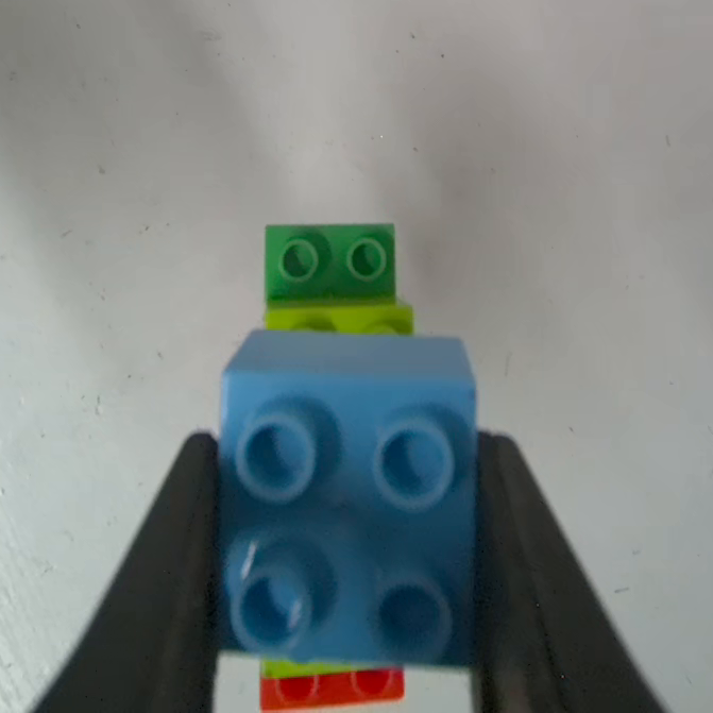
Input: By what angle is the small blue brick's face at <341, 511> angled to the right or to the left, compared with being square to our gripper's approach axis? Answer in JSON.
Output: {"direction": "right", "degrees": 1}
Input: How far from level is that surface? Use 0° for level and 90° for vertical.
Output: 9 degrees
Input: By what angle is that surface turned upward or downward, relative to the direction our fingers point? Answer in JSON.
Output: {"direction": "up", "degrees": 33}
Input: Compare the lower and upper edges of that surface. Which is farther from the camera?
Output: Lower
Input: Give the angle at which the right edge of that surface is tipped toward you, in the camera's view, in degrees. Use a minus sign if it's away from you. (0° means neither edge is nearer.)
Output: 0
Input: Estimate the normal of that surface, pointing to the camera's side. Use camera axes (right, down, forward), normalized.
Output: (0.02, 0.24, -0.97)
